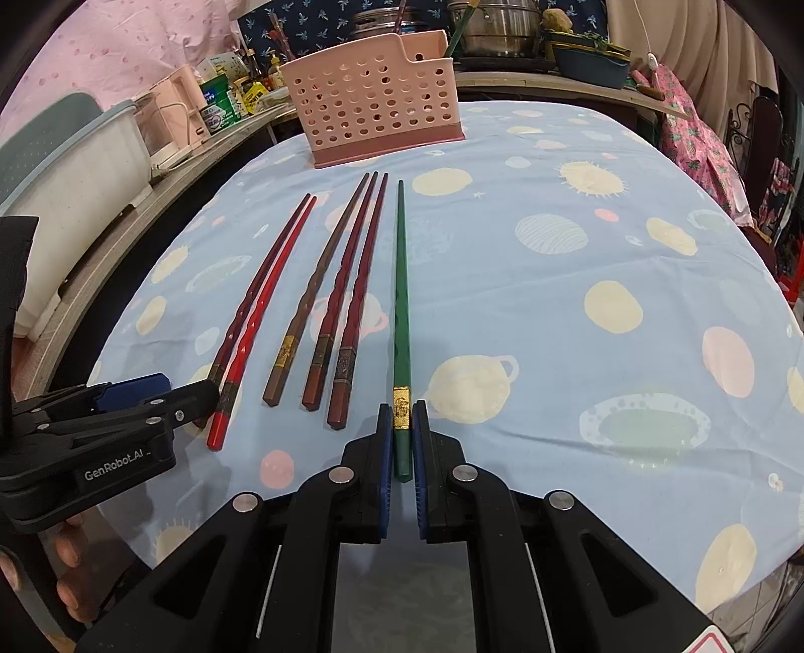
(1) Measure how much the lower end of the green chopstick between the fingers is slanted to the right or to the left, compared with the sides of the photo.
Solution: 0 degrees
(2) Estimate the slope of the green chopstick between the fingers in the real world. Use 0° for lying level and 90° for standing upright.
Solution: 1 degree
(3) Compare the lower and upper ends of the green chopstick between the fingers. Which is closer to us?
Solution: the lower end
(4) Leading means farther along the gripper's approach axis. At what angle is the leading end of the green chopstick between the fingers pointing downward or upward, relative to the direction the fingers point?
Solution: upward by 38 degrees
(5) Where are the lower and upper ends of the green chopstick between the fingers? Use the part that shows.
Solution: (402, 482) and (400, 180)
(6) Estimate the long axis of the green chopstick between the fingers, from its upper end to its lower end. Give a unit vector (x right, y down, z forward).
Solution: [0.01, 0.77, -0.64]
